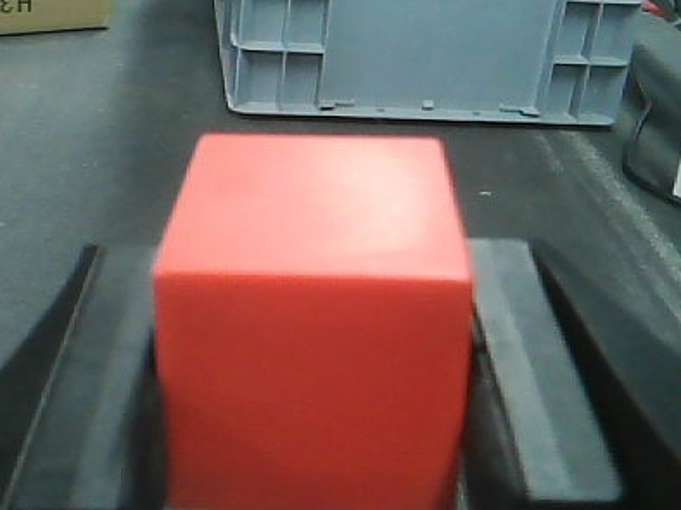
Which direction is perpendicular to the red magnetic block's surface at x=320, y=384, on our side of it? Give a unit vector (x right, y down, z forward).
x=0.07, y=0.54, z=-0.84

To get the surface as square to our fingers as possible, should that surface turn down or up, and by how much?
Turn it 1° down

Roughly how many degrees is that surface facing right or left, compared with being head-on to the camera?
3° right

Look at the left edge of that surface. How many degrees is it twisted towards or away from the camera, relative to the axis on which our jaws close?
1° towards the camera

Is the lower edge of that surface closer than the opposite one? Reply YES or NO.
NO

